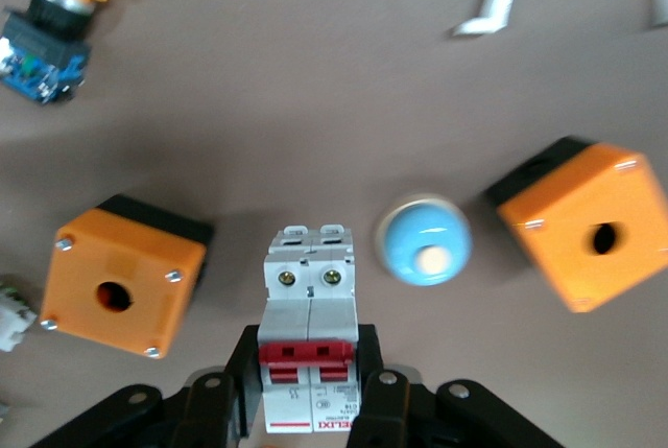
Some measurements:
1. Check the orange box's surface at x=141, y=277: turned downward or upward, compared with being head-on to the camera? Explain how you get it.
Normal (right, down, forward): (0.02, 0.36, -0.93)
Result: Down.
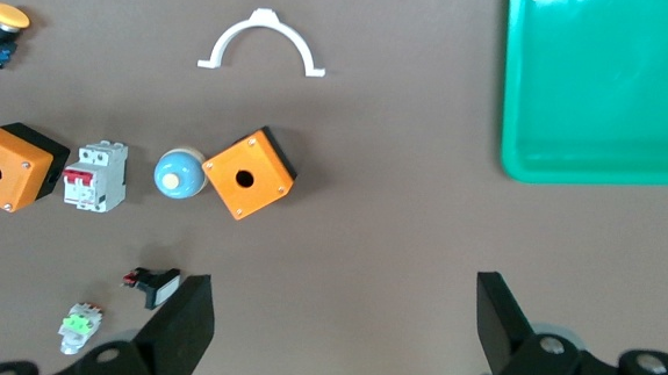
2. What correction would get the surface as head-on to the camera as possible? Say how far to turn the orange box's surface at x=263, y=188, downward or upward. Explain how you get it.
Normal (right, down, forward): (-0.12, 0.32, -0.94)
Result: Turn it up by 19 degrees.
